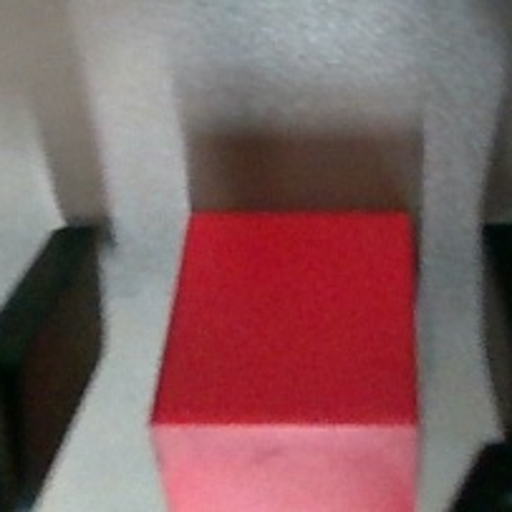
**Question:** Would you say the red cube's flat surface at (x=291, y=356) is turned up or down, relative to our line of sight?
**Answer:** Up.

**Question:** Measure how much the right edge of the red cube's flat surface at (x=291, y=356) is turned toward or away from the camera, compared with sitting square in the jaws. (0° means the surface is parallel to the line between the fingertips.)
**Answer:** Away by 2°.

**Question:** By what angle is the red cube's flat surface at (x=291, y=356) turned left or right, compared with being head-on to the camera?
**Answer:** Left by 1°.

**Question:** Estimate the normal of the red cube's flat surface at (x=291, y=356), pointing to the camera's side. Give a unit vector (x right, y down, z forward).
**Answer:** [-0.04, -0.71, -0.70]

